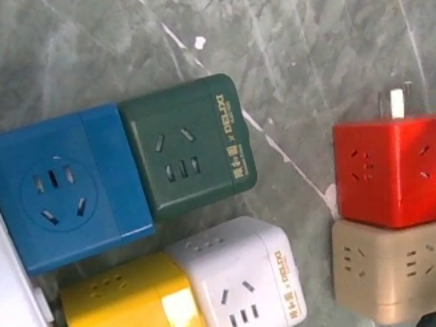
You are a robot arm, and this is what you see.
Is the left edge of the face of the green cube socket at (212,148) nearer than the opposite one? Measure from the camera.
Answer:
Yes.
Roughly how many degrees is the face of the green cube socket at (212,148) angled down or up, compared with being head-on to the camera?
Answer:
Down by 2 degrees.
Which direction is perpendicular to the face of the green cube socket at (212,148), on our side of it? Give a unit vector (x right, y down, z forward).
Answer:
x=0.33, y=0.05, z=-0.94
